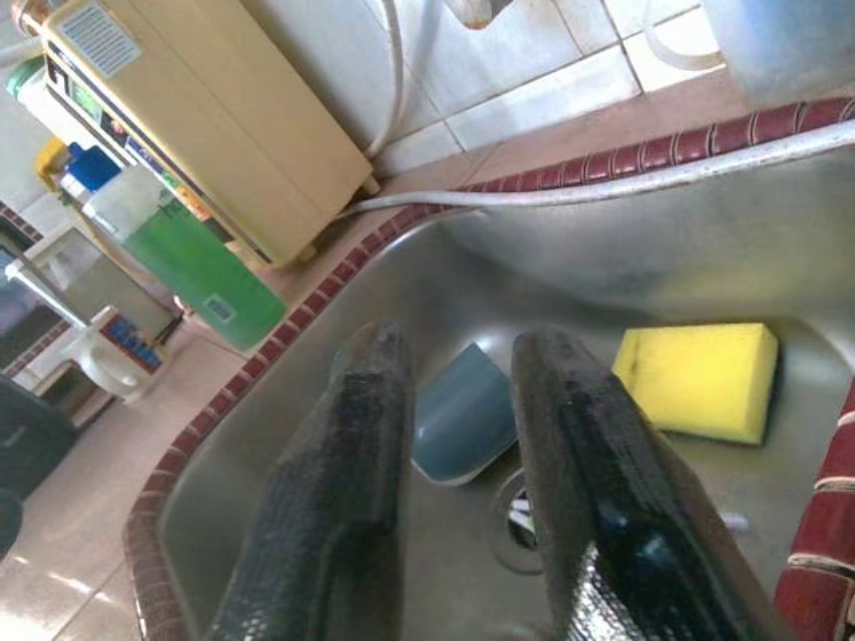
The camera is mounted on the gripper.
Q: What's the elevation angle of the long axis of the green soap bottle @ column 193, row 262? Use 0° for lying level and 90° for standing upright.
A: 87°
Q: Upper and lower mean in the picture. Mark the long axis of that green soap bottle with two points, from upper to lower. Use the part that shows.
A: column 110, row 179 and column 265, row 335
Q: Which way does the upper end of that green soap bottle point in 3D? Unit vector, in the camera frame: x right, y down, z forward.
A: [-0.57, -0.71, -0.42]
